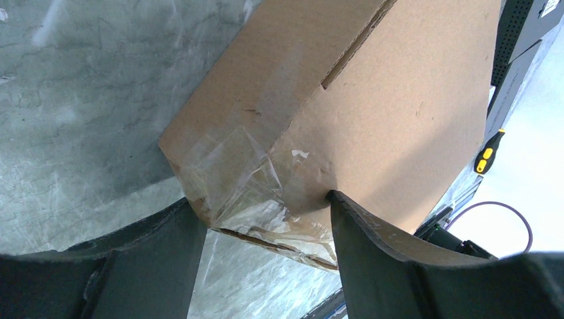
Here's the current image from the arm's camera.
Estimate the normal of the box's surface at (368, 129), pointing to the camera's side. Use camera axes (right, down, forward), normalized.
[0.61, 0.48, -0.63]

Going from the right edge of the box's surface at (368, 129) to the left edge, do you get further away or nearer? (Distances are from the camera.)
Nearer.

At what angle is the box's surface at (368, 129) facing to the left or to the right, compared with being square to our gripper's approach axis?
Right by 39 deg.

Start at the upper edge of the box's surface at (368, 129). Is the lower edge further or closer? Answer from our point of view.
Further.

